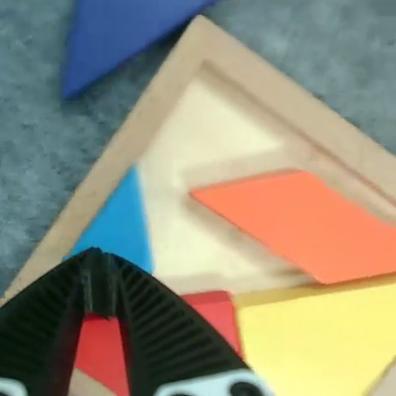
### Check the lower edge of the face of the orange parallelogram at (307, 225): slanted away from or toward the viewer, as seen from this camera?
Away.

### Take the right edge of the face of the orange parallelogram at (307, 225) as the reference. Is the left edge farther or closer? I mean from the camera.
Closer.

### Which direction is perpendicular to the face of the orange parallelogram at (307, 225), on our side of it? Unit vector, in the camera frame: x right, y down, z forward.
(0.14, 0.16, -0.98)

